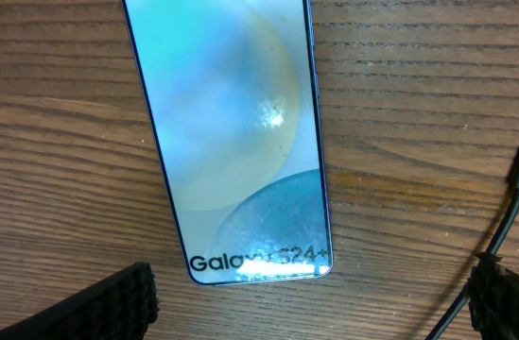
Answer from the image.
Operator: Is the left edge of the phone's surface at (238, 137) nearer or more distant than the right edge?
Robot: More distant
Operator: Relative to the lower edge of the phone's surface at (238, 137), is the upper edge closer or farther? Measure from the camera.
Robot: Closer
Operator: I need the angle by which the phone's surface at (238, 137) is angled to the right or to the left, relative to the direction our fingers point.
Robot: Left by 1°
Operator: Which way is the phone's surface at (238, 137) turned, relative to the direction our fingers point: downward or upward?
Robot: Up
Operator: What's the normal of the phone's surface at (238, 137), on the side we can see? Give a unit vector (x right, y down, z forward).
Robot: x=-0.15, y=0.28, z=-0.95
